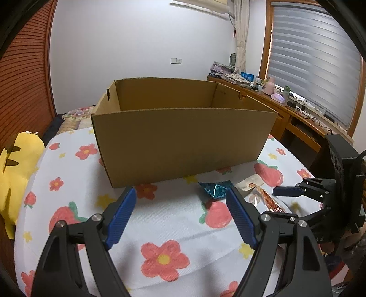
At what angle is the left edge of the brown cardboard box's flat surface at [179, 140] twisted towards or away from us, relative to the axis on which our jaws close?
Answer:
19 degrees towards
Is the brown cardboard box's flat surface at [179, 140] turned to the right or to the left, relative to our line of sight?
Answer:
right
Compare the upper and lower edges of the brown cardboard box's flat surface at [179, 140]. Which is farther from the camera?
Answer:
lower
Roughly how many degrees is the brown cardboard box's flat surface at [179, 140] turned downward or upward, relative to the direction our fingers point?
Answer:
27 degrees down
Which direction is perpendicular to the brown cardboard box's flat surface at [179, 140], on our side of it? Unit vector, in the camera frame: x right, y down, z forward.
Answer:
x=0.34, y=0.62, z=-0.71
